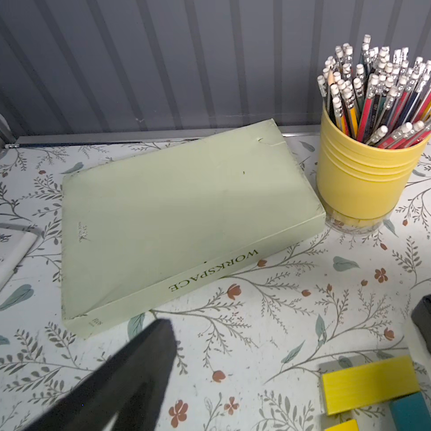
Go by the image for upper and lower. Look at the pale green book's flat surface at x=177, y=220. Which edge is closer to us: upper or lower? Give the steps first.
Normal (right, down, forward): (-0.15, -0.53, -0.84)
Result: lower
